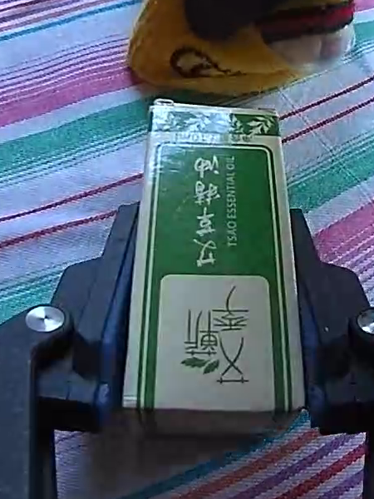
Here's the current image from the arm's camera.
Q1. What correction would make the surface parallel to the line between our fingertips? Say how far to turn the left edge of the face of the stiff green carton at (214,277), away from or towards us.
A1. 0 degrees

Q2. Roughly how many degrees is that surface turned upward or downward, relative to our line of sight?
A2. up by 26 degrees

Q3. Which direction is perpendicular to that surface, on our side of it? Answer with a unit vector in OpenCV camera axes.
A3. x=-0.01, y=-0.48, z=-0.88

